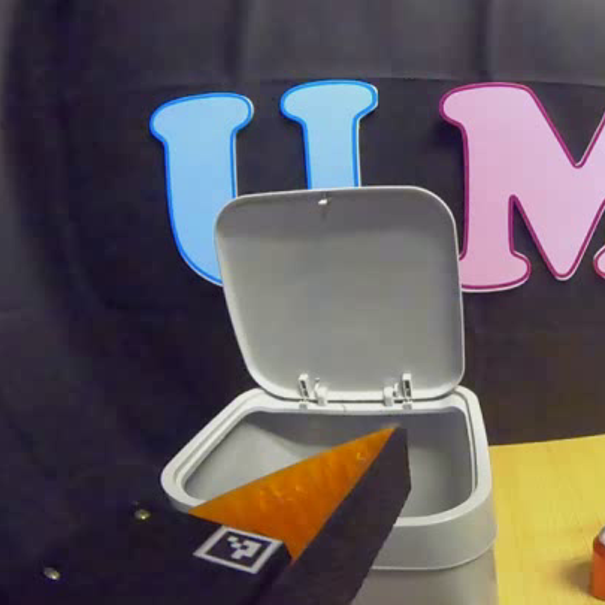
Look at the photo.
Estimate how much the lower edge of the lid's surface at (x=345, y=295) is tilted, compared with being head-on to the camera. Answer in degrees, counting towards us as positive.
-18
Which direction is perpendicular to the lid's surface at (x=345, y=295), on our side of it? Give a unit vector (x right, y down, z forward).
x=-0.21, y=0.33, z=-0.92
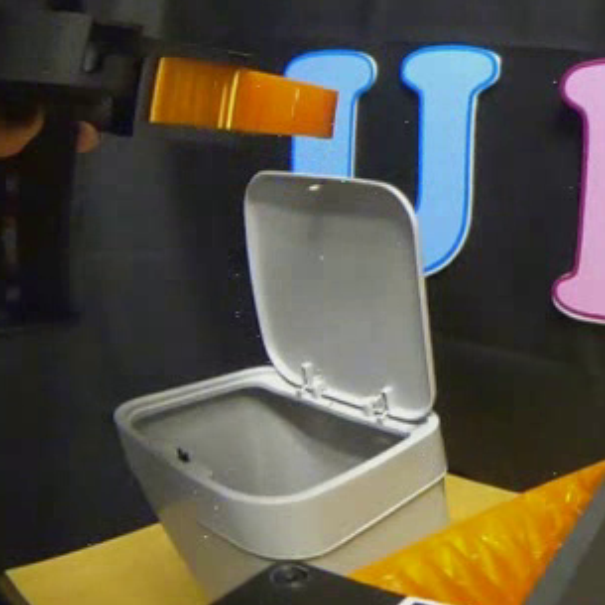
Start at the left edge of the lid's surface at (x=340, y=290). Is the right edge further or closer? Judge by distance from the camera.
closer
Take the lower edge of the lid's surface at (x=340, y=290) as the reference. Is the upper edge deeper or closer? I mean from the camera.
closer
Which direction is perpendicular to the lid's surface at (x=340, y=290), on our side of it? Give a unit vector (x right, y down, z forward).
x=-0.73, y=0.29, z=-0.62
